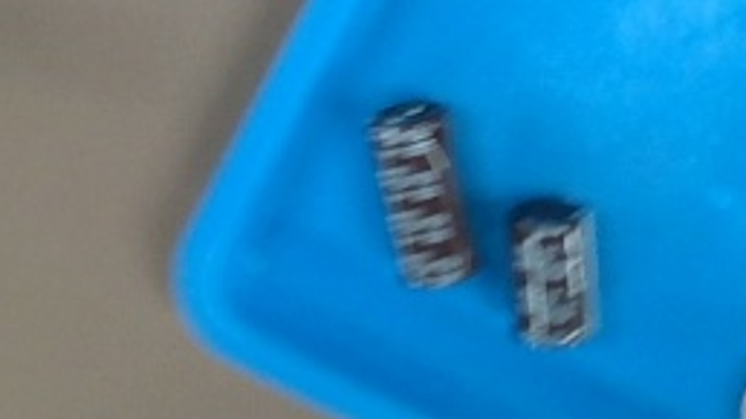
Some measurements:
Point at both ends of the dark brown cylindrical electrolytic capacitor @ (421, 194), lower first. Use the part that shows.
(440, 287) and (402, 103)
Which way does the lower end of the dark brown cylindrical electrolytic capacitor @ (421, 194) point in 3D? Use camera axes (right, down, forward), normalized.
[0.20, 0.93, 0.33]
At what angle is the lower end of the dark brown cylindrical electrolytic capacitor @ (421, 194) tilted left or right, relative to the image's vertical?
12 degrees right
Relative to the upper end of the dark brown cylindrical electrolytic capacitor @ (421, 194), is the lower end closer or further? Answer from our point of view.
further
